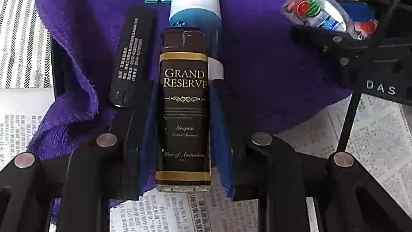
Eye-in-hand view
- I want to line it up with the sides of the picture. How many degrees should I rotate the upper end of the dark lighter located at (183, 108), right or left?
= Turn it 2 degrees right.
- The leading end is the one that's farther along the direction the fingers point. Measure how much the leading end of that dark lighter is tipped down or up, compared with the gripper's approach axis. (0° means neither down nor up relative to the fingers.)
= 45 degrees up.
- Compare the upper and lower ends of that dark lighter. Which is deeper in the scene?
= Upper.
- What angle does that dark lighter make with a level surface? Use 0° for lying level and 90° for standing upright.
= 6 degrees.
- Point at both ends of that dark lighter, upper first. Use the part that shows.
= (180, 24) and (186, 191)
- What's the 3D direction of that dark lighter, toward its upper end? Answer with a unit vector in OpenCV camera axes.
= x=-0.06, y=-0.99, z=0.15
